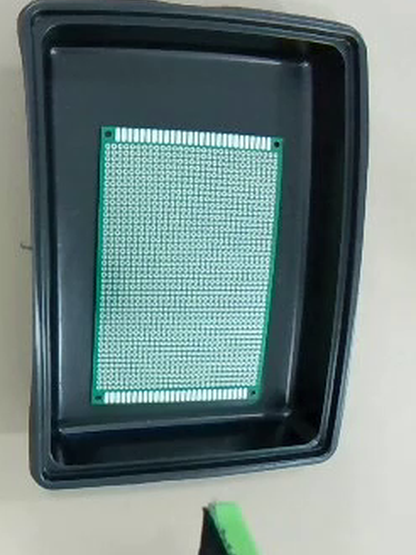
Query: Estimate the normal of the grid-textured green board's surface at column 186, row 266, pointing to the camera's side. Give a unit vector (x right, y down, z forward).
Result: (0.32, 0.22, -0.92)
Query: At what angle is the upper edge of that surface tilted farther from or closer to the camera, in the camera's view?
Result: 12 degrees closer
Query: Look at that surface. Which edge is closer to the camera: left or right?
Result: left
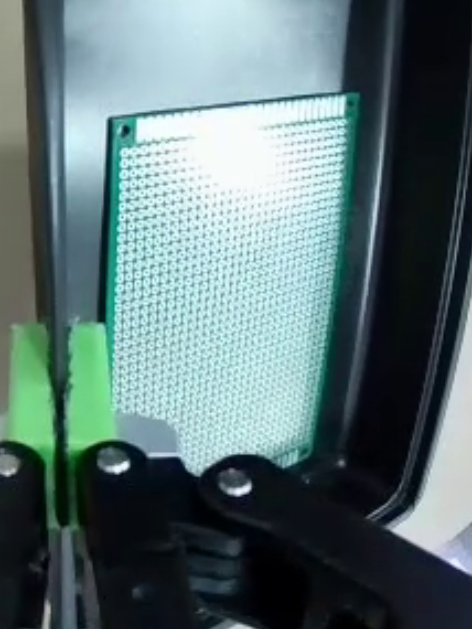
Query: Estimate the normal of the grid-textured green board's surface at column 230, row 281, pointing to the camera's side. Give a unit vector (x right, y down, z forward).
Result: (0.61, 0.44, -0.66)
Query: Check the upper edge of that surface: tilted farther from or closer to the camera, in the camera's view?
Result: closer
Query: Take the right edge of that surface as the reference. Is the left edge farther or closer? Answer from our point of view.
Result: closer
